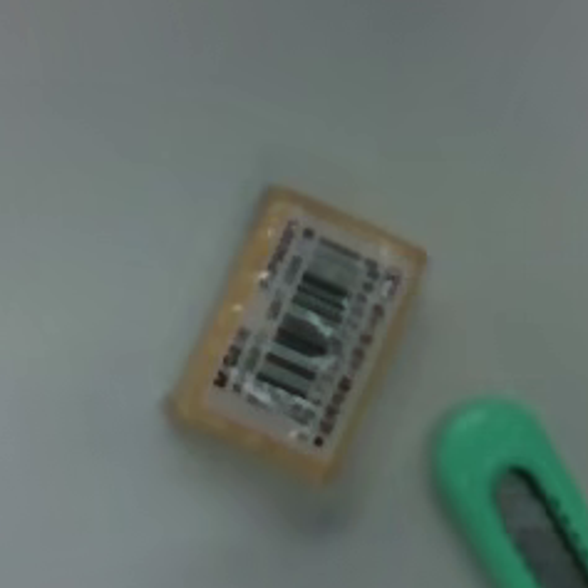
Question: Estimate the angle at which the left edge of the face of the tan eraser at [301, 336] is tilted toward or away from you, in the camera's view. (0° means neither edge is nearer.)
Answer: Toward by 5 deg

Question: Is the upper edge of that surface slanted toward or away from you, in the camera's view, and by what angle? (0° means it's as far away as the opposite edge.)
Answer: Away by 5 deg

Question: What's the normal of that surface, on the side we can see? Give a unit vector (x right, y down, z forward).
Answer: x=0.09, y=-0.11, z=-0.99

